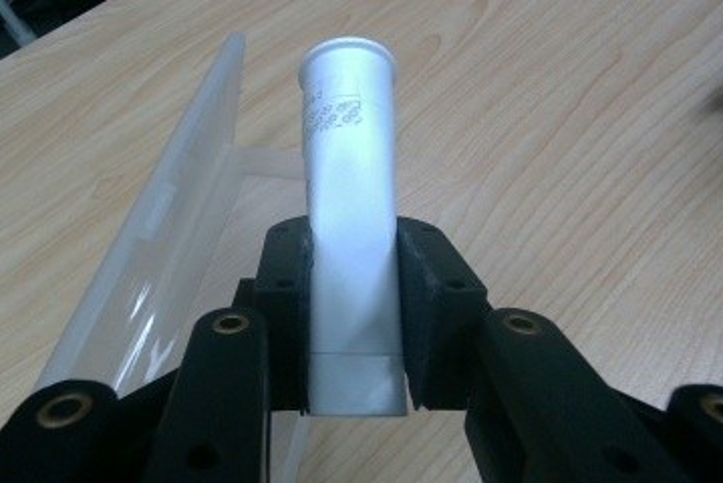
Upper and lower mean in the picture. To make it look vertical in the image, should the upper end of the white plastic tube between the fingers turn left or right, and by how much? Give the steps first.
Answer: Ends: upper (353, 38); lower (355, 415)
Result: 0 deg
